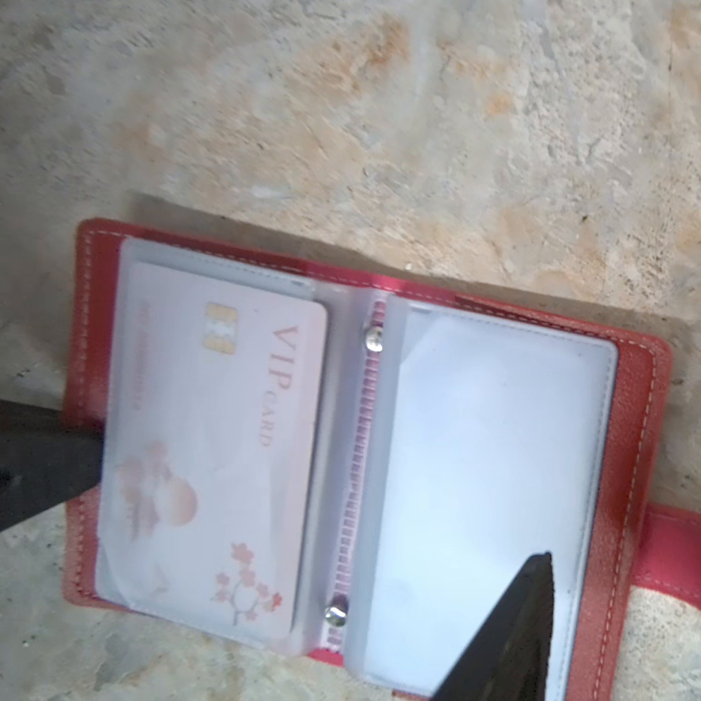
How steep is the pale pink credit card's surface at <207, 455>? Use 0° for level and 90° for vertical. 2 deg.
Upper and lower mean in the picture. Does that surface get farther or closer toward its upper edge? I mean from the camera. Closer.
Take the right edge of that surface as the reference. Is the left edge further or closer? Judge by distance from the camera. Further.
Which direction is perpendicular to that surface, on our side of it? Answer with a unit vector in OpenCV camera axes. [-0.59, 0.15, -0.79]
